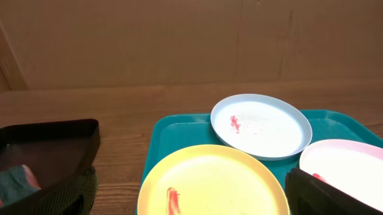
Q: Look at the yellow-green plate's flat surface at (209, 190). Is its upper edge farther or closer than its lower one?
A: farther
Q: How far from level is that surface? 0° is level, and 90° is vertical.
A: 2 degrees
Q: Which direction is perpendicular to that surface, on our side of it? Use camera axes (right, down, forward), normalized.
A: [-0.03, -0.85, -0.52]
